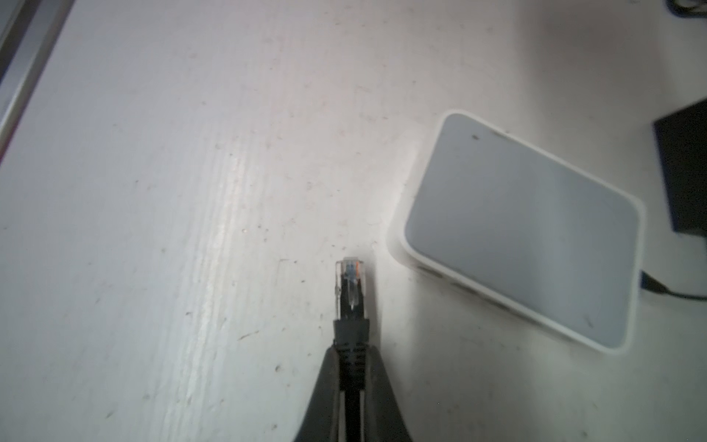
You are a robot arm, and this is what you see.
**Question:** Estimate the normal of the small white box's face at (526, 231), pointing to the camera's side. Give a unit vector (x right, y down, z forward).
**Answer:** [0.12, -0.21, -0.97]

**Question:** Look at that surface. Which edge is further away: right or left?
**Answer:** right

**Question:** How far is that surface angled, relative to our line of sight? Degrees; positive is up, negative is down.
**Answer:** 14

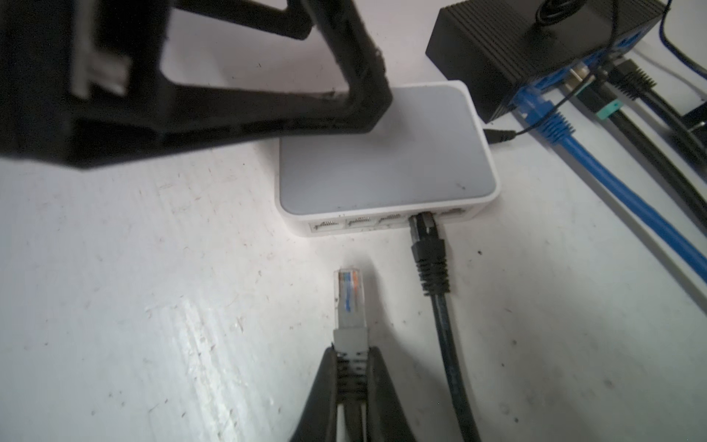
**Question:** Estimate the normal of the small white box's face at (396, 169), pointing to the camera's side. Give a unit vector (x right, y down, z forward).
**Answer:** [0.05, -0.36, -0.93]

